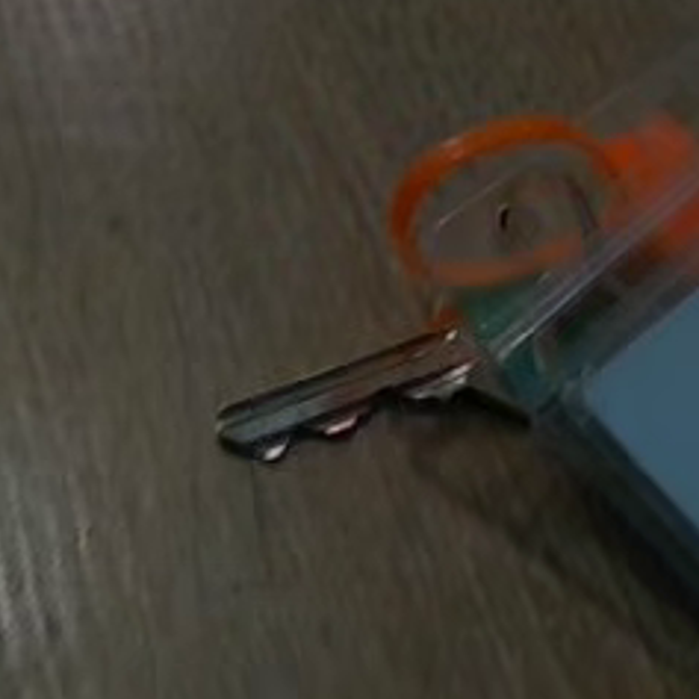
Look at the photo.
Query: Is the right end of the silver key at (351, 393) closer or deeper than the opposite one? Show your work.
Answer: Ends: right (482, 345); left (220, 442)
Axis, left to right (right, down, forward): [0.81, -0.28, 0.51]
Result: deeper
